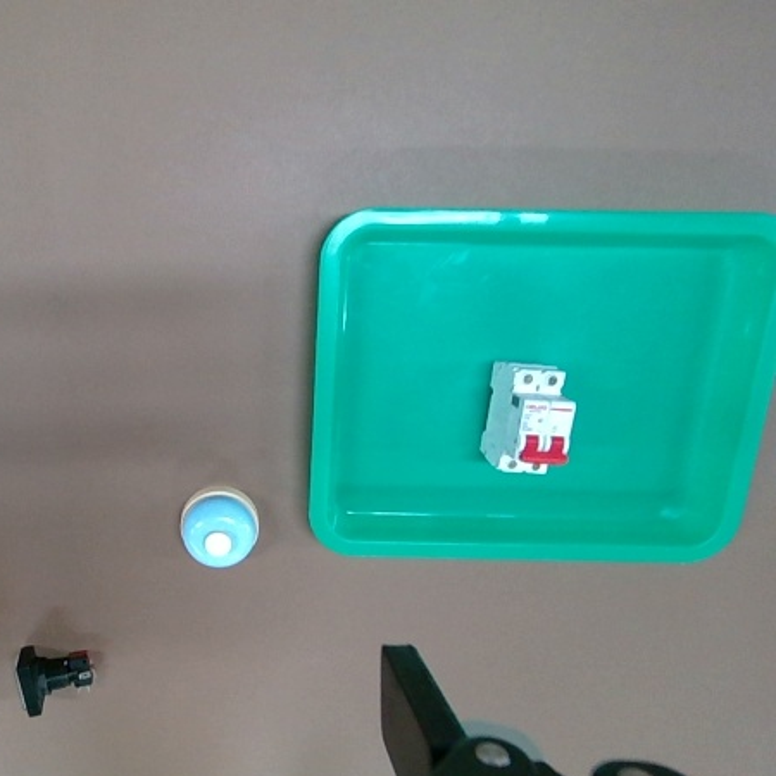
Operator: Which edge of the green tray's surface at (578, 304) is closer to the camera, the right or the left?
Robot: the left edge
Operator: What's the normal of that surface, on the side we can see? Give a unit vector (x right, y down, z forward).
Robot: (0.18, 0.23, -0.96)
